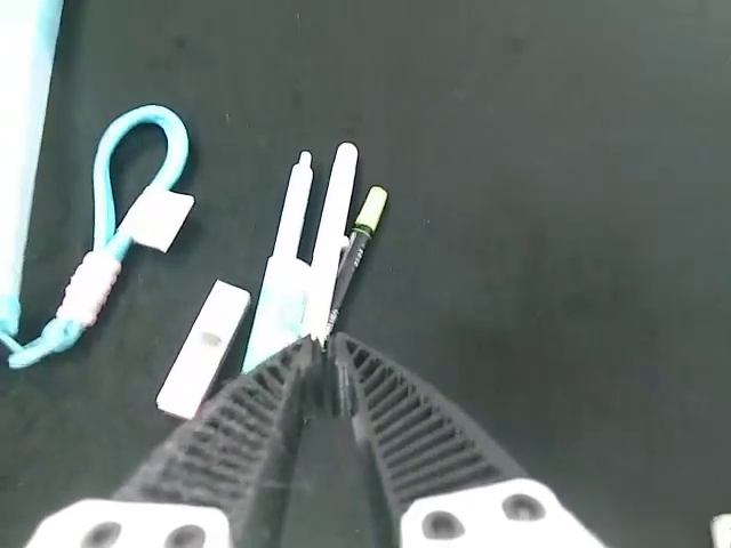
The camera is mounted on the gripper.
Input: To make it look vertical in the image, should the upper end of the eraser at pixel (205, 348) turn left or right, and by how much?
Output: Turn it 25° left
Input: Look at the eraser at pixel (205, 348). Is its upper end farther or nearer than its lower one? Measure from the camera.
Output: Farther
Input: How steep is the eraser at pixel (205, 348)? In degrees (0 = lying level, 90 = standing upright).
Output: 1°
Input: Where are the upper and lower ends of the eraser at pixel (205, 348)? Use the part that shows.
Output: (234, 286) and (173, 415)
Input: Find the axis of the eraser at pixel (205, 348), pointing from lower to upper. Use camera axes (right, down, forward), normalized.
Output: x=0.32, y=-0.87, z=0.38
